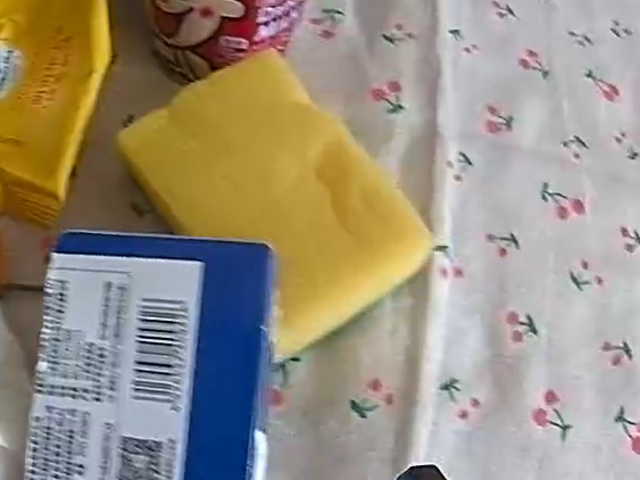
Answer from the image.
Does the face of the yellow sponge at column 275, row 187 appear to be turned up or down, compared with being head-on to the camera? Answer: Up.
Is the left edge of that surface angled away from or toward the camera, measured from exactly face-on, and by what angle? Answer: 2 degrees toward.
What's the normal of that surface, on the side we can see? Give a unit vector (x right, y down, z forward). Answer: (0.09, -0.42, -0.90)
